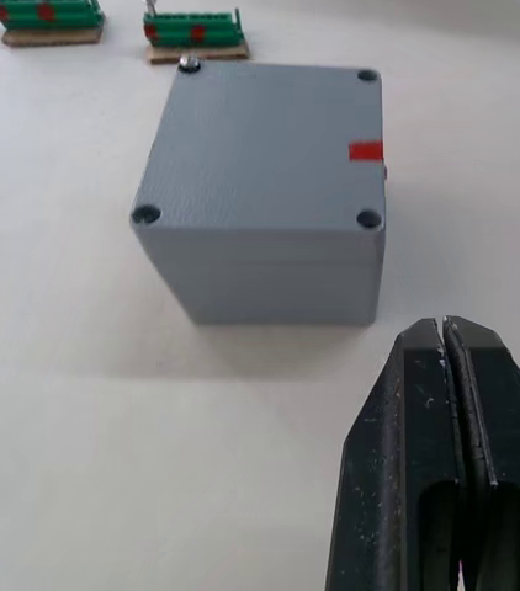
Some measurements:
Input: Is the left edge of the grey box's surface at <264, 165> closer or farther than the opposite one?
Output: Farther
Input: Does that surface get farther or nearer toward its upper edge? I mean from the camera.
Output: Farther
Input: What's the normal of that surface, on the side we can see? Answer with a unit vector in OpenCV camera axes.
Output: (-0.15, -0.50, -0.85)
